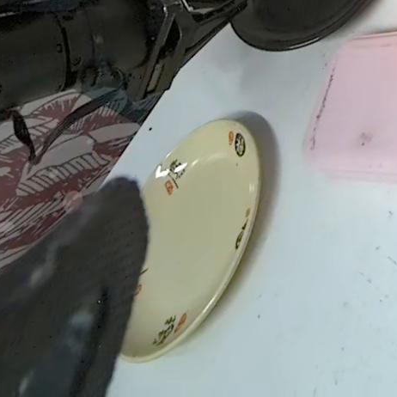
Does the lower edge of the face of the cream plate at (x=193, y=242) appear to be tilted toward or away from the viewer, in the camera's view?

toward

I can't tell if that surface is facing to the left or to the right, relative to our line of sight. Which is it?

left

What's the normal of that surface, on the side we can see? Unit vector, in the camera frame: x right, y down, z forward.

x=-0.74, y=-0.36, z=-0.57

